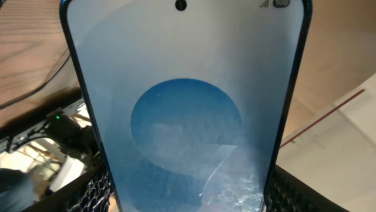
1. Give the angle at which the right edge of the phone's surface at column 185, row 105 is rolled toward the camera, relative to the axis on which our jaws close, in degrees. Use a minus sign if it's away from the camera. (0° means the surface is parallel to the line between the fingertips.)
2
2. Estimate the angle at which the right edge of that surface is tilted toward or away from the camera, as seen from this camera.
toward by 4°
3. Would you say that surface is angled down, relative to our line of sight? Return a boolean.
true
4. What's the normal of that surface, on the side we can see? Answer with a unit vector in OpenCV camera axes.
x=-0.05, y=0.42, z=-0.90
